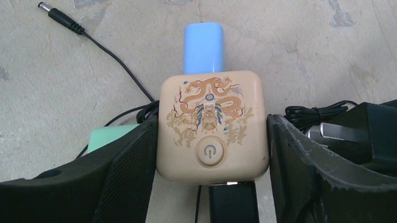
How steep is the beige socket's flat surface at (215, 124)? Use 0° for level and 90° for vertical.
20°

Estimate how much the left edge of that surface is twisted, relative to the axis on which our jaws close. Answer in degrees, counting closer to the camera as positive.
-4

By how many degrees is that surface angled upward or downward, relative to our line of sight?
13° up

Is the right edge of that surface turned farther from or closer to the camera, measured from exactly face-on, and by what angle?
6° closer

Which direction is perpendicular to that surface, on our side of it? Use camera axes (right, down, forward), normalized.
[-0.16, -0.28, -0.95]

